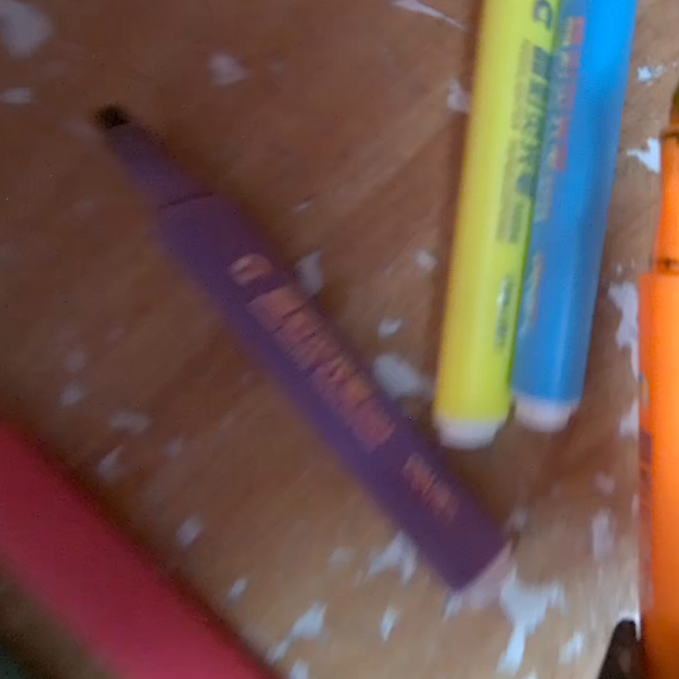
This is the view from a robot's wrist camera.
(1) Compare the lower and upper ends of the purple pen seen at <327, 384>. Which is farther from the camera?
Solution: upper
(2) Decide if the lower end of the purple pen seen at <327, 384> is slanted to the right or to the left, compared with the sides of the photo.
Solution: right
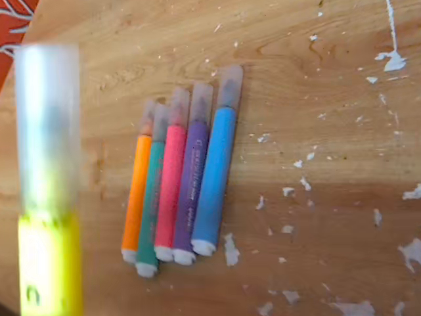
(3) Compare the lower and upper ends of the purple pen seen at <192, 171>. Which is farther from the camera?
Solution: upper
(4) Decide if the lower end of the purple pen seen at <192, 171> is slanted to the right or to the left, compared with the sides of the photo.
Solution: left
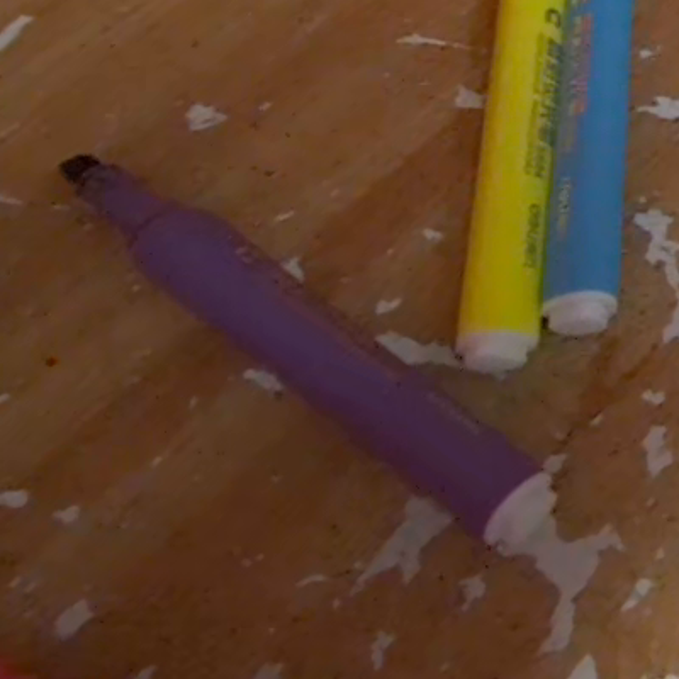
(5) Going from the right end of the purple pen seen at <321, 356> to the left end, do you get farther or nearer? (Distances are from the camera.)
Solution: farther
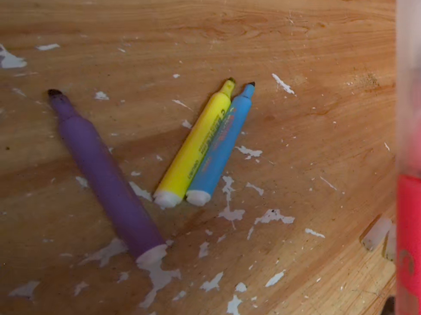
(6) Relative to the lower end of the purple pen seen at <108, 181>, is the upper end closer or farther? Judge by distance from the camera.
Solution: farther
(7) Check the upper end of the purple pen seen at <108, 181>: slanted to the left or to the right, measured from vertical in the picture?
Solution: left
